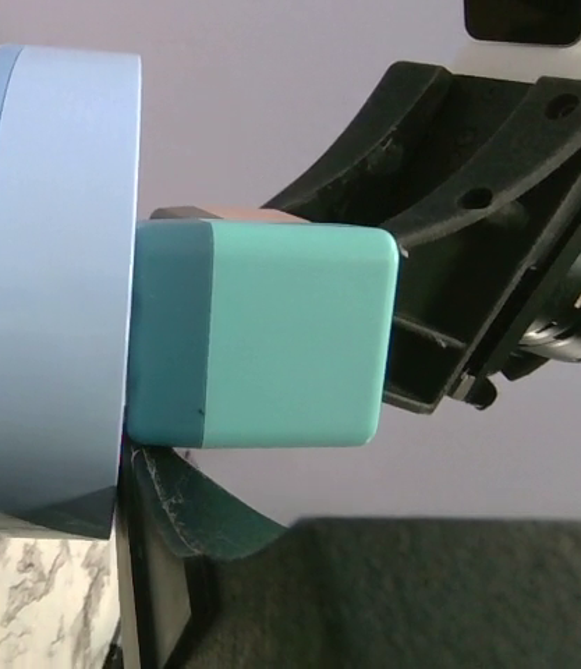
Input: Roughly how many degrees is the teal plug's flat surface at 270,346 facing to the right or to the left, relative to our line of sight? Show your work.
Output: Normal (right, down, forward): [0.34, 0.18, -0.92]
Result: 19 deg to the right
